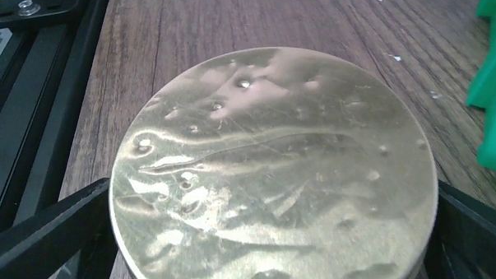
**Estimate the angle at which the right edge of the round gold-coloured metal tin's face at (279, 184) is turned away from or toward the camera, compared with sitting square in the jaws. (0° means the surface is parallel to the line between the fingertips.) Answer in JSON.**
{"direction": "toward", "degrees": 3}

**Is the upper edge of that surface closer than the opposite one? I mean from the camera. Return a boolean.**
false

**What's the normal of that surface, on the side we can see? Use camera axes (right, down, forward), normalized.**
(-0.09, -0.53, -0.84)

